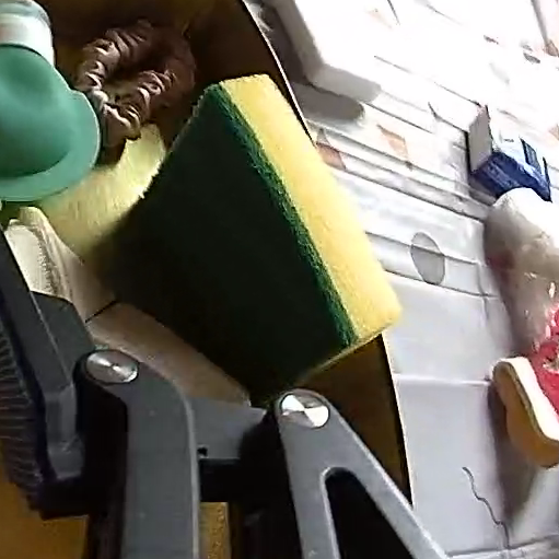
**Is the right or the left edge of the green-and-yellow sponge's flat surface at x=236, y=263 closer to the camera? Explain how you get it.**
Normal (right, down, forward): (-0.66, 0.23, -0.72)
Result: Right

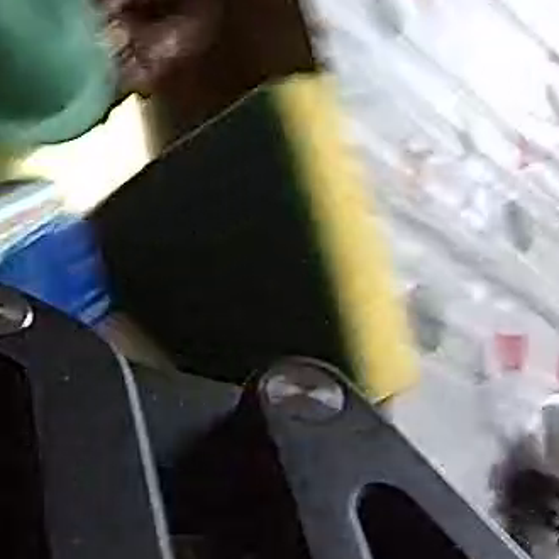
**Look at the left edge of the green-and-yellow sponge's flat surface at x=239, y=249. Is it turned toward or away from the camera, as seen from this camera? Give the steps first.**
Normal (right, down, forward): (-0.57, 0.10, -0.81)
Result: Away

